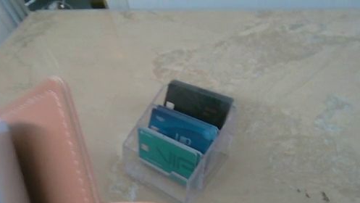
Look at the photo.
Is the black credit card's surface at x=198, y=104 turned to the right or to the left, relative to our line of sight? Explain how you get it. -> Normal (right, down, forward): (-0.51, -0.05, -0.86)
Result: left
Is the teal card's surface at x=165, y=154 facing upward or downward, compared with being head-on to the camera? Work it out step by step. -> Normal (right, down, forward): (-0.59, 0.31, -0.75)
Result: down
